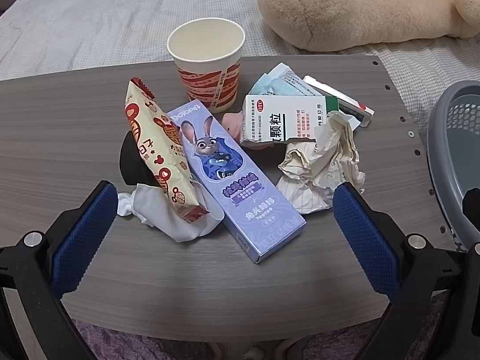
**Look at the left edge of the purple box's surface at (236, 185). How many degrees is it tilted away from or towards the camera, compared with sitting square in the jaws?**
1° away from the camera.

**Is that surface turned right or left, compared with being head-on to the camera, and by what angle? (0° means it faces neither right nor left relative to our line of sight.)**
2° right.

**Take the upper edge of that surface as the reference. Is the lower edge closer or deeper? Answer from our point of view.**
Closer.

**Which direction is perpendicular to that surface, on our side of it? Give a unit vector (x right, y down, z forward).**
x=0.04, y=-0.45, z=-0.89

